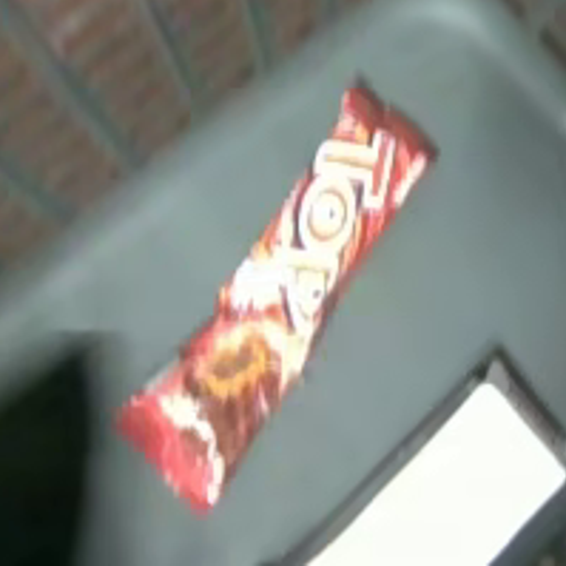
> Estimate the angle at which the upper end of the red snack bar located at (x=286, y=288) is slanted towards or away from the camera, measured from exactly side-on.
Away from the camera by 2°
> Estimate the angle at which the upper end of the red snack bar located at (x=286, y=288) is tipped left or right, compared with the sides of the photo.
Right by 34°
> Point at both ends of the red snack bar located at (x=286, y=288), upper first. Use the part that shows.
(x=403, y=113) and (x=156, y=481)
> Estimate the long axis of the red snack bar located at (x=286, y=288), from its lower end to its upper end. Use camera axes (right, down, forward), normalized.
x=0.56, y=-0.83, z=0.04
